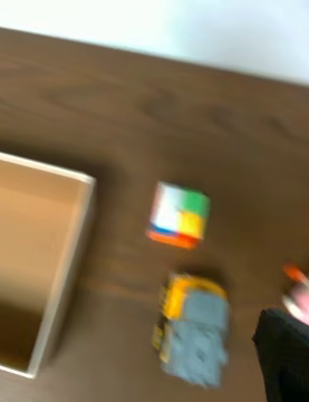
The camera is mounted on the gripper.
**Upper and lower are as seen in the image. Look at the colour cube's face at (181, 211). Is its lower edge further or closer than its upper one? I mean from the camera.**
closer

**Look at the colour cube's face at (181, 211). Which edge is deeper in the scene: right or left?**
right

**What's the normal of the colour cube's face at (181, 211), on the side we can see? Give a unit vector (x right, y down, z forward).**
[0.13, -0.34, -0.93]

